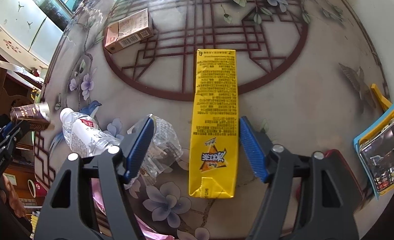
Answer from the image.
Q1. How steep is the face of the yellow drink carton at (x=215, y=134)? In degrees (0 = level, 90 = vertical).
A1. 2 degrees.

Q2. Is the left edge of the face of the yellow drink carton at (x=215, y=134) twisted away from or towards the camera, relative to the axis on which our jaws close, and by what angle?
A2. 9 degrees away from the camera.

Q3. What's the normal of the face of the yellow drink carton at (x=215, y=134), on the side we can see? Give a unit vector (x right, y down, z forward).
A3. x=-0.15, y=-0.11, z=-0.98

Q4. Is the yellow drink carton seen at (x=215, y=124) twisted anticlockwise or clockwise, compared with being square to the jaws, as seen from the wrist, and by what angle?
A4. 4 degrees clockwise.

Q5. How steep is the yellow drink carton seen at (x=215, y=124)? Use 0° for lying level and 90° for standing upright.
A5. 2 degrees.

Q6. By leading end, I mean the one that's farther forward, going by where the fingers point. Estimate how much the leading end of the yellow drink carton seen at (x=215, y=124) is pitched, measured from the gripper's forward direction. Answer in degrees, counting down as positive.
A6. -54

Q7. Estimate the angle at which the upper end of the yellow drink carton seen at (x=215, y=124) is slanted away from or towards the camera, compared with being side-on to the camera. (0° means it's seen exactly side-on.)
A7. 6 degrees away from the camera.

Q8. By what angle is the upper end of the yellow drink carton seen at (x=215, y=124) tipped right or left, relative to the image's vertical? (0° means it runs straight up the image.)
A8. 2 degrees right.

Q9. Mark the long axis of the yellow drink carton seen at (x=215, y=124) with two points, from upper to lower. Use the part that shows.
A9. (x=216, y=48) and (x=210, y=198)

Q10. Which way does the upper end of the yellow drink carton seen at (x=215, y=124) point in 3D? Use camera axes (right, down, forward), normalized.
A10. x=0.06, y=-0.99, z=0.10

